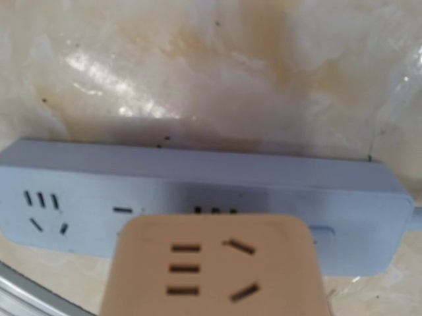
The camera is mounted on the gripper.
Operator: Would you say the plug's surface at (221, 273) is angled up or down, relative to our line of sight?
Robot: Up
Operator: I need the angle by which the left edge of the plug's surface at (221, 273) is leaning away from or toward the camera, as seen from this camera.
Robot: 1 degree toward
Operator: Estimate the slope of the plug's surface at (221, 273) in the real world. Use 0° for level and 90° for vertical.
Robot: 82 degrees
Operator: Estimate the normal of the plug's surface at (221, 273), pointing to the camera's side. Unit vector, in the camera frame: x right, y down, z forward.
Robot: [0.00, -0.80, -0.61]
